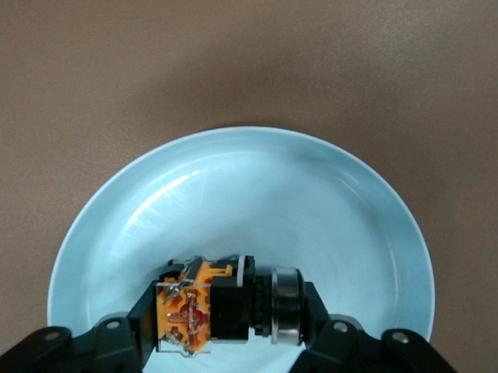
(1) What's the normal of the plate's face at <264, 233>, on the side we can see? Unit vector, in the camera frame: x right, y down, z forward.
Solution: x=0.06, y=0.17, z=-0.98
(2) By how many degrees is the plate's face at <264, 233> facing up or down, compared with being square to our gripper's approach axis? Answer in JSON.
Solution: {"direction": "down", "degrees": 6}
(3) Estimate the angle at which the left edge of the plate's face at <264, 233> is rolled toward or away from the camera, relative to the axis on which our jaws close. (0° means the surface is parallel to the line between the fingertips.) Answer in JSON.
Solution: {"direction": "toward", "degrees": 4}
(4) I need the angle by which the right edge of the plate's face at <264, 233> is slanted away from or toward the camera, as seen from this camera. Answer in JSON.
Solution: {"direction": "away", "degrees": 7}
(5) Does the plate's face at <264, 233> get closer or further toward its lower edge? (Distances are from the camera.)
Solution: Further
